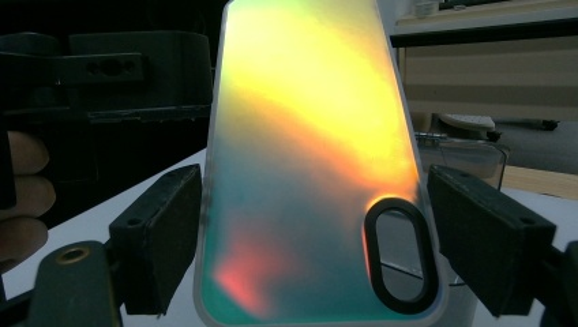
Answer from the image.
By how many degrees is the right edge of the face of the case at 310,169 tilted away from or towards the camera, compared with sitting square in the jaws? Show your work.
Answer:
Normal (right, down, forward): (0.01, -0.36, -0.93)
Line between the fingertips: (1.00, 0.01, 0.01)
Result: 0°
